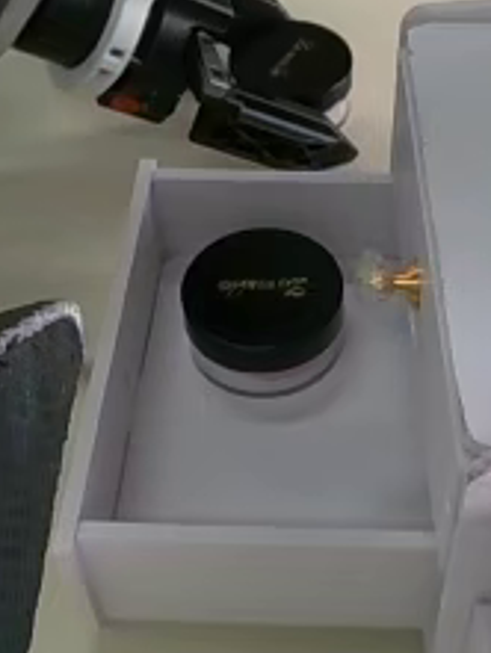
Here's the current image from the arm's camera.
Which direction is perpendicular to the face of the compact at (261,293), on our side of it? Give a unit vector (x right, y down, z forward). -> (0.00, -0.52, -0.85)
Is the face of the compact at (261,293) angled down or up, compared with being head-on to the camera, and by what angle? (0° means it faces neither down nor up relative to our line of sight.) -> Up by 33 degrees
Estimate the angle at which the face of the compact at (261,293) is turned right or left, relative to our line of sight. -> Right by 1 degree
